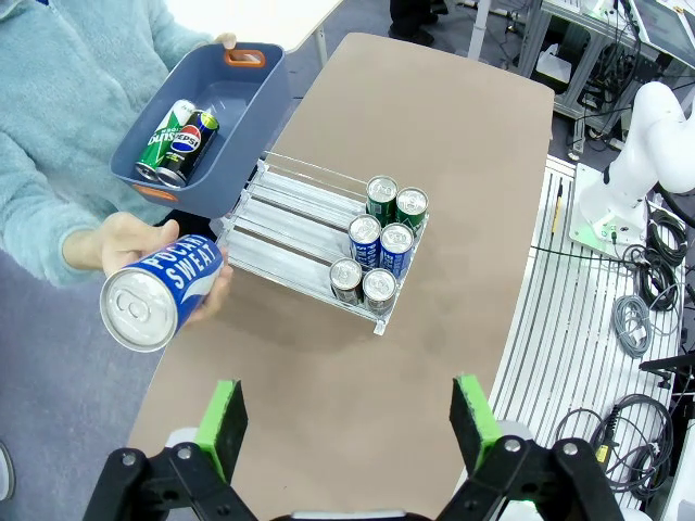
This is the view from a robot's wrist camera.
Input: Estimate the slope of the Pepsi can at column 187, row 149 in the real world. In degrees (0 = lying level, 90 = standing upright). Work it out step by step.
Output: Ends: lower column 166, row 185; upper column 210, row 113
Axis, upper to lower (right, down, forward): (-0.33, 0.89, -0.31)
Up: (-0.06, -0.36, -0.93)
Result: 0 deg
